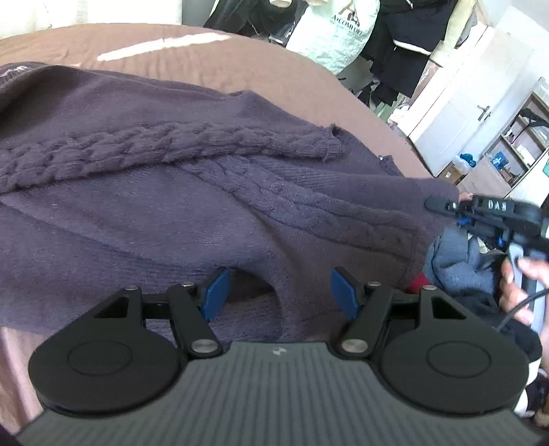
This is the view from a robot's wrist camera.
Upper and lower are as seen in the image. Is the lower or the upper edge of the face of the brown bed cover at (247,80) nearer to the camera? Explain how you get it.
Normal (right, down, forward): x=0.39, y=-0.58, z=-0.72
Result: Lower
